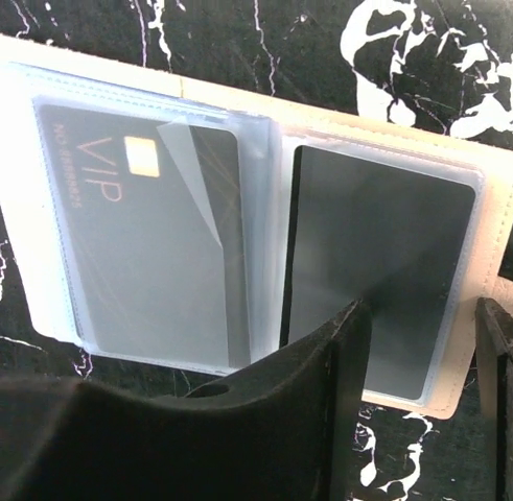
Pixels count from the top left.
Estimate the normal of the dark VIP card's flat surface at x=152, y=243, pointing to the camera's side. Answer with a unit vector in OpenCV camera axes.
[-0.40, 0.42, -0.81]
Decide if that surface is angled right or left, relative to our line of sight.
Left.
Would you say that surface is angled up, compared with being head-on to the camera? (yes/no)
No.
